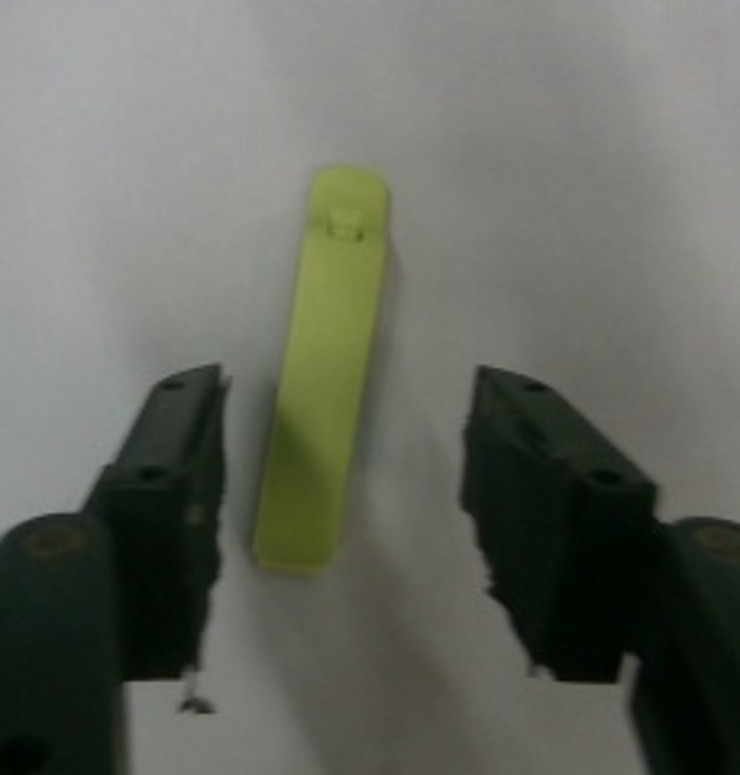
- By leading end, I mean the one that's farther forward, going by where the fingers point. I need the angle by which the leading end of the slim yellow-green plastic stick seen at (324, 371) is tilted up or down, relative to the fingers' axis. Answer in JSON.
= {"direction": "up", "degrees": 72}
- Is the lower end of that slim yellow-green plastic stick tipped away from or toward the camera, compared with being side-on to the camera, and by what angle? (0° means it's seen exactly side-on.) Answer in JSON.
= {"direction": "toward", "degrees": 2}
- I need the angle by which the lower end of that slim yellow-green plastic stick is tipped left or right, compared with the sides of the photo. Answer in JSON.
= {"direction": "left", "degrees": 9}
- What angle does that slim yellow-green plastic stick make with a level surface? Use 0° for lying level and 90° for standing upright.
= 2°
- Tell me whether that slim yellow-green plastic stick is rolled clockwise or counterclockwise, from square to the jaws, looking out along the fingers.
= Clockwise
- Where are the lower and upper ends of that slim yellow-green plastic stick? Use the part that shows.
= (291, 571) and (357, 168)
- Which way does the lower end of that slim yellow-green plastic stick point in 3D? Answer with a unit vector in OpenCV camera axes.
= [-0.16, 0.99, -0.02]
